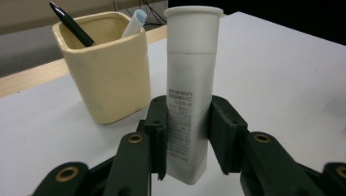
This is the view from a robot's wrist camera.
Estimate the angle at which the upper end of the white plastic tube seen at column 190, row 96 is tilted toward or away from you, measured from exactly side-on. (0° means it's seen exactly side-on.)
Toward by 18°
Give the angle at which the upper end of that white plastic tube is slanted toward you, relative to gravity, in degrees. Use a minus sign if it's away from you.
-29
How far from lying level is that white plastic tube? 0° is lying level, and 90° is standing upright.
60°
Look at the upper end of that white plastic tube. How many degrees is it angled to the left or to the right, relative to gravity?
Left by 6°
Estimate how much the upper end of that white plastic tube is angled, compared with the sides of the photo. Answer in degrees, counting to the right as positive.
2
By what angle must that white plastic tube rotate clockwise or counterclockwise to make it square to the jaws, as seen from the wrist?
Turn it CCW by 1°
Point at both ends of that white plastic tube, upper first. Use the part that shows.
column 193, row 6 and column 186, row 184
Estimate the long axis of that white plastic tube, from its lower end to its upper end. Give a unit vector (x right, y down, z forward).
x=0.01, y=-0.97, z=-0.26
